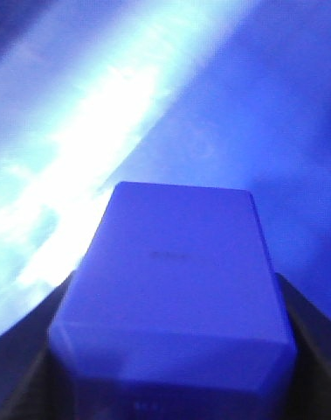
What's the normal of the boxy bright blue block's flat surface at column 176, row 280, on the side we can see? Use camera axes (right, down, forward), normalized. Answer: [0.04, -0.88, -0.48]
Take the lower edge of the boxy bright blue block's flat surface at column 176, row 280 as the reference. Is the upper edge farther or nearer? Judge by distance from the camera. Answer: Farther.
